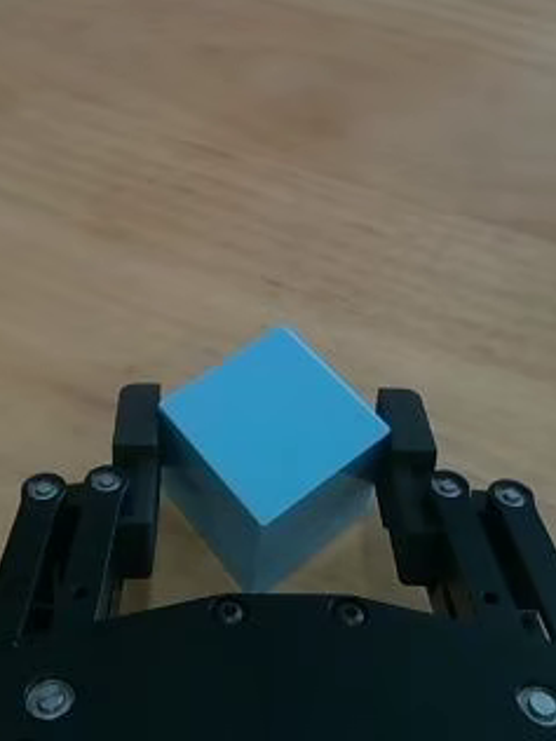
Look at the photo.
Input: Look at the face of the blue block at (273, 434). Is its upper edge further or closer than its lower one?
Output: Further.
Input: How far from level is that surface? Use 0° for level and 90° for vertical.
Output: 3°.
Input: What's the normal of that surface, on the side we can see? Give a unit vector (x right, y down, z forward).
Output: [0.07, -0.60, -0.80]
